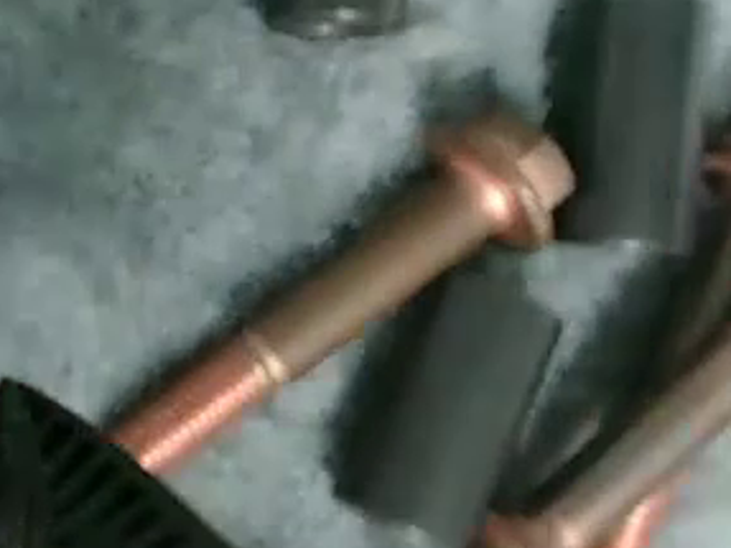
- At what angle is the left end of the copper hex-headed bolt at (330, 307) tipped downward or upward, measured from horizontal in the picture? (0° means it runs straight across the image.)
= downward by 36°
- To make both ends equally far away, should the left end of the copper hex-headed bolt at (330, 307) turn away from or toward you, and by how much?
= turn it away from me by 18°
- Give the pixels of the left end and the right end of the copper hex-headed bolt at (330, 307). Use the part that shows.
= (128, 456) and (552, 144)
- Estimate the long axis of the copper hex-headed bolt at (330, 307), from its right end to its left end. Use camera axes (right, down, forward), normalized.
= x=-0.74, y=0.58, z=-0.33
